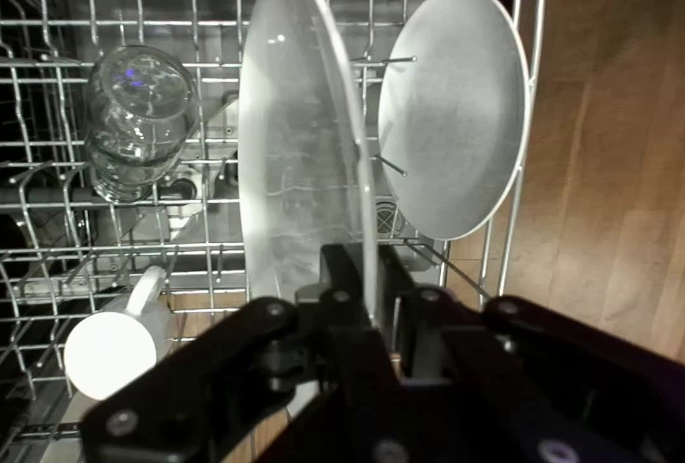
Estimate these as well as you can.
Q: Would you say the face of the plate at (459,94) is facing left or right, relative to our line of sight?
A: left
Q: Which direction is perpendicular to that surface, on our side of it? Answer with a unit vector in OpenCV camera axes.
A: [-0.82, 0.12, -0.56]
